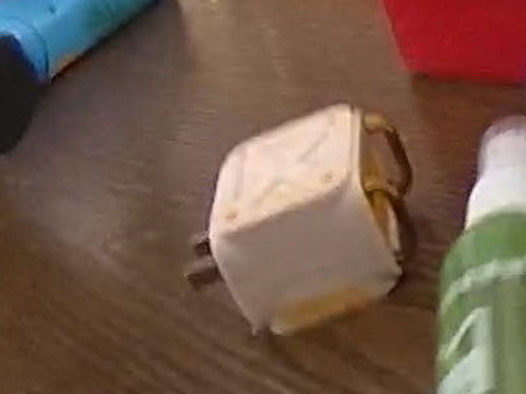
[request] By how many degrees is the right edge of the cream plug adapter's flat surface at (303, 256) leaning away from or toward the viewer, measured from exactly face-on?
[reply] 5 degrees toward
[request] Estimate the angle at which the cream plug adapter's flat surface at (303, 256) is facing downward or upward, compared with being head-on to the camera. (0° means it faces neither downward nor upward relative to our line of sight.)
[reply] 34 degrees down
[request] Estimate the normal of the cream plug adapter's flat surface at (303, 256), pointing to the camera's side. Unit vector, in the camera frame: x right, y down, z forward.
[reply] x=-0.13, y=0.51, z=-0.85
